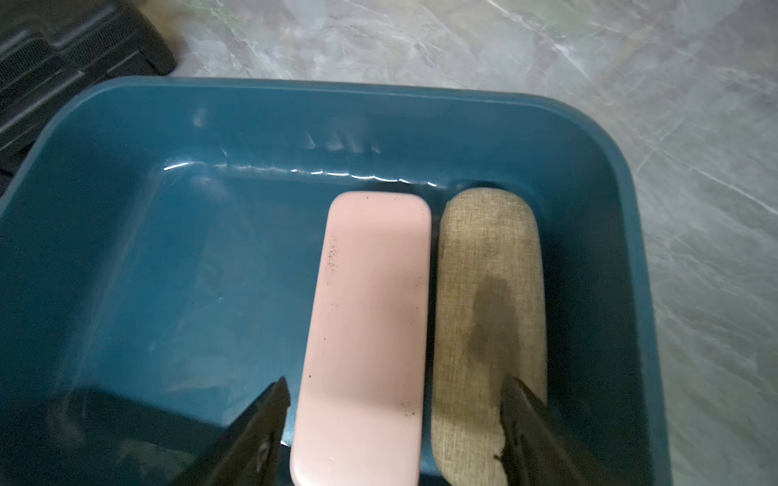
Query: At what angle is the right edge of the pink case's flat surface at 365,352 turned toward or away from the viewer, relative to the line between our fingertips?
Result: Toward by 5°.
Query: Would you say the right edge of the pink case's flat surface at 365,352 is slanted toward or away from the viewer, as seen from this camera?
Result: Toward.
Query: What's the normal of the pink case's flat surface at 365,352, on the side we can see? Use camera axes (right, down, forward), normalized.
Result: (-0.08, -0.29, -0.95)
